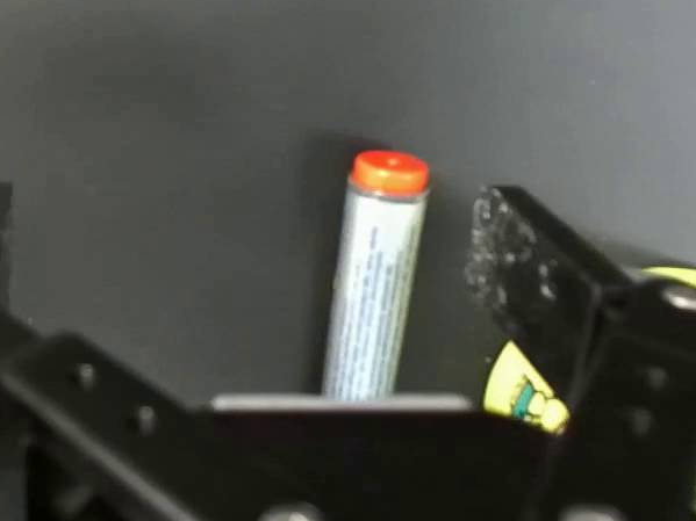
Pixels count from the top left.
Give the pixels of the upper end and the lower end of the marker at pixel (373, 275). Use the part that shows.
(395, 151) and (351, 403)
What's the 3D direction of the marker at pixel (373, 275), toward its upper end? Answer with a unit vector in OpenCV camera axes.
[0.16, -0.87, -0.46]
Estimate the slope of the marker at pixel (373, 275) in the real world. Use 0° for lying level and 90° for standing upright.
3 deg
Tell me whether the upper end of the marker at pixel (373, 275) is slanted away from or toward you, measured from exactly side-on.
toward me
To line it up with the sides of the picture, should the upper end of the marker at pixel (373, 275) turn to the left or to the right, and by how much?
turn it 10 deg to the left
